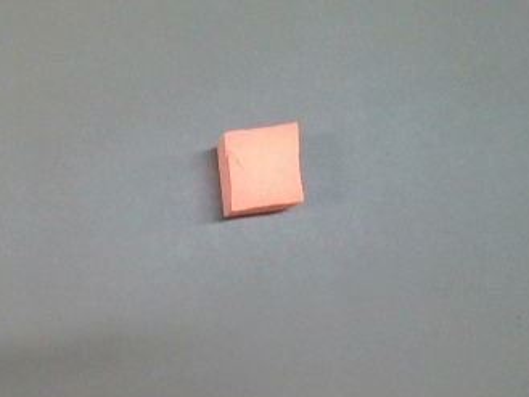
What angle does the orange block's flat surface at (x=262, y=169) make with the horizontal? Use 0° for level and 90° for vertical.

1°

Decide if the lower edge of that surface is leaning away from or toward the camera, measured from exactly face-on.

Toward the camera

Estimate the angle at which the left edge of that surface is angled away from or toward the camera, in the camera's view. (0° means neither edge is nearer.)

10° toward the camera

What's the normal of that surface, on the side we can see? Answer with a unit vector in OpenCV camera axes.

(0.18, -0.11, -0.98)

